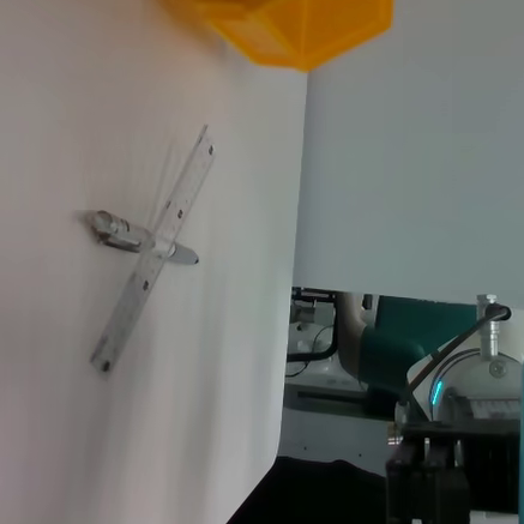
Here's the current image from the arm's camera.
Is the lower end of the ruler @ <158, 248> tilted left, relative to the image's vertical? yes
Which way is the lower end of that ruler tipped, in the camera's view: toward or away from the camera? toward the camera
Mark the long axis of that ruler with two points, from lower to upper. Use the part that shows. <98, 370> and <214, 130>
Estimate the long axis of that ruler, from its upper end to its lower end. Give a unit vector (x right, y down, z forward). (-0.34, 0.85, -0.40)
